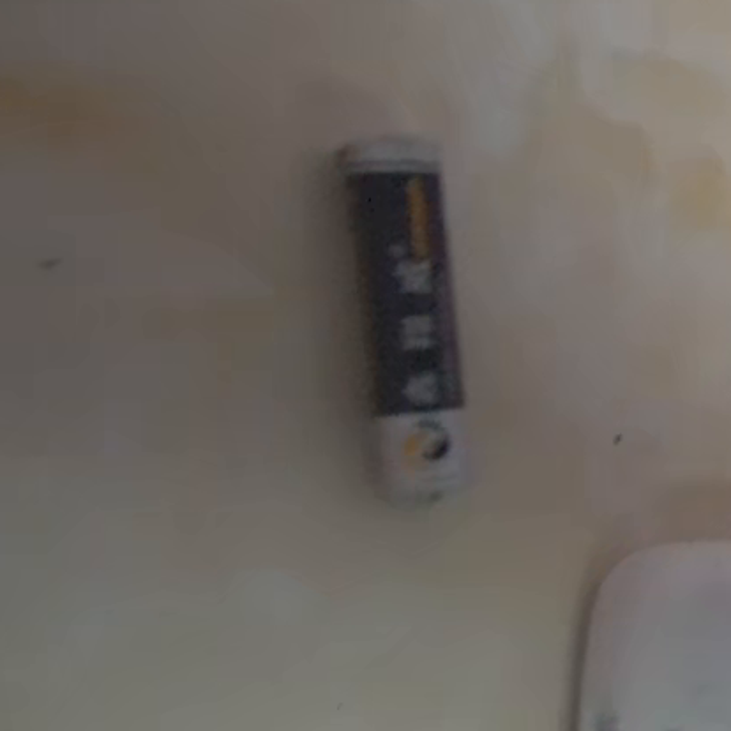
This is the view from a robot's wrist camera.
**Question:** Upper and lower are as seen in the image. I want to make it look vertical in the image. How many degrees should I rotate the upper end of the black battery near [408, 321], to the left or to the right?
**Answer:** Turn it to the right by 5 deg.

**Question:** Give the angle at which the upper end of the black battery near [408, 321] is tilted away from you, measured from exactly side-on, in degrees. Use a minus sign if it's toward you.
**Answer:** 2

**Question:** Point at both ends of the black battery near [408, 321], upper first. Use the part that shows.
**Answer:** [391, 138] and [424, 501]

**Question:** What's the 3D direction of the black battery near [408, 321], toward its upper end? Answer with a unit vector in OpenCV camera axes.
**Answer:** [-0.08, -1.00, 0.01]

